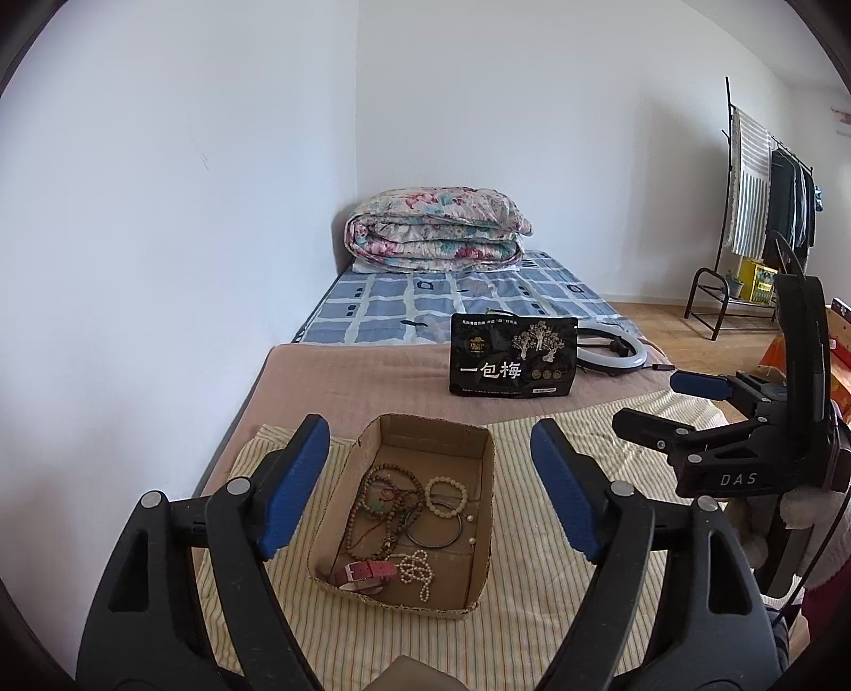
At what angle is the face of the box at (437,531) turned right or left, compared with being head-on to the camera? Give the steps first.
Normal (right, down, forward): [0.03, -0.86, -0.51]
Result: Right by 4 deg
